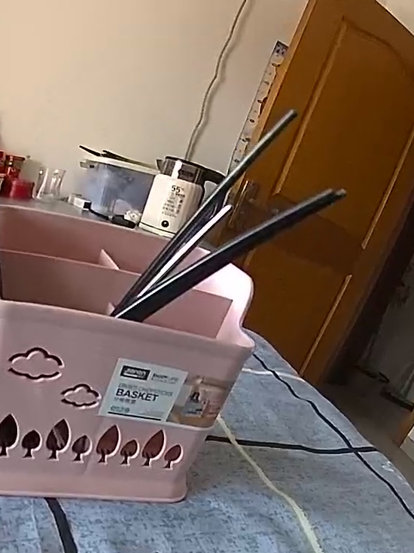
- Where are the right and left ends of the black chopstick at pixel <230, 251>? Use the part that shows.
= <343, 189> and <120, 323>
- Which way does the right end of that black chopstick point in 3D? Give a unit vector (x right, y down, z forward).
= x=0.82, y=-0.54, z=-0.20
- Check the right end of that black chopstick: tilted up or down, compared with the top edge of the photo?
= up
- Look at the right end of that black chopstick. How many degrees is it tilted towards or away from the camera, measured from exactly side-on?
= 8° towards
